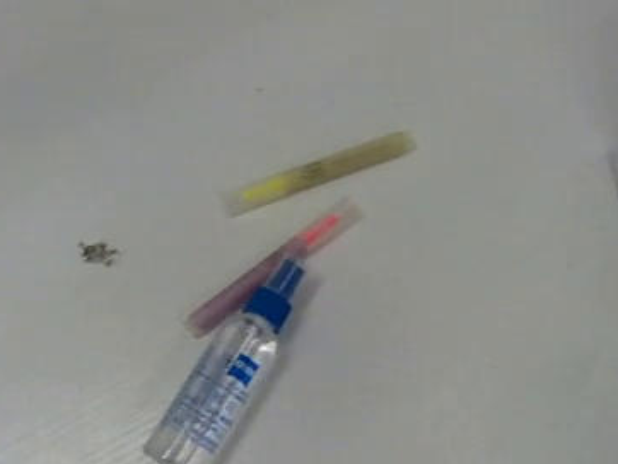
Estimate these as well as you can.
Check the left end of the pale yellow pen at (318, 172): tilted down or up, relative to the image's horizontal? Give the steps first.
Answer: Ends: left (225, 205); right (413, 138)
Result: Down.
